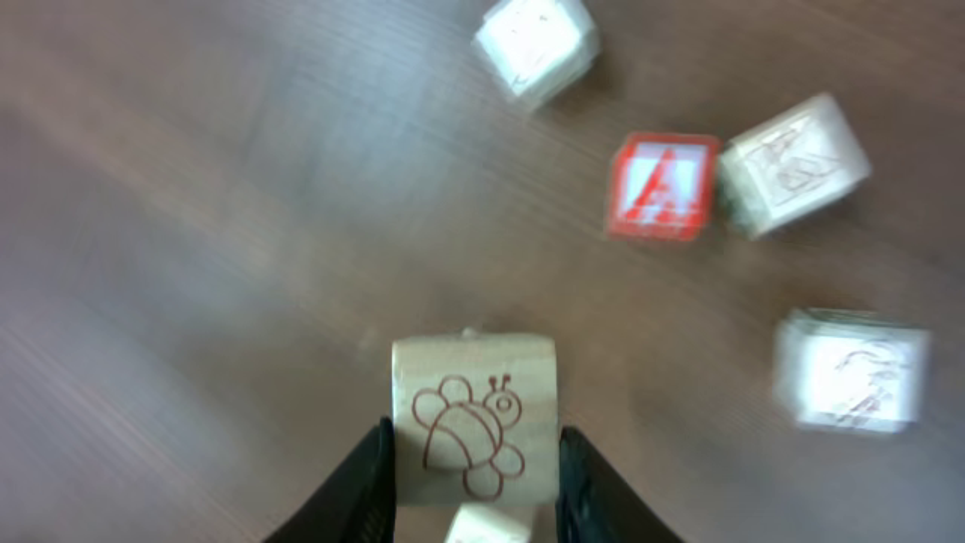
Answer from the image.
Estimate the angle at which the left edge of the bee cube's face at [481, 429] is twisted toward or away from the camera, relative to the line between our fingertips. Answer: 1 degree toward
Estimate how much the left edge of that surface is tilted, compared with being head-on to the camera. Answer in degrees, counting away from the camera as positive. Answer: -1
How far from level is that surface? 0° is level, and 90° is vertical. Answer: 19 degrees
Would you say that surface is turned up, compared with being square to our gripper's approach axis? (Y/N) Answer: Y
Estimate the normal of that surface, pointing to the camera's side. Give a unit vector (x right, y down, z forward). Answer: [0.02, -0.03, -1.00]
